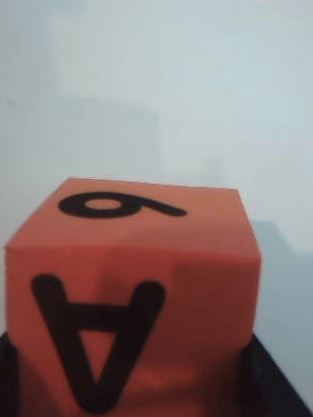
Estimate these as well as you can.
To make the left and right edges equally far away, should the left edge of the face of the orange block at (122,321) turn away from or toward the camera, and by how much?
turn it 7 deg toward the camera
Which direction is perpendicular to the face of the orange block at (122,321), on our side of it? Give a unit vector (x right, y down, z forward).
(-0.06, -0.05, -1.00)
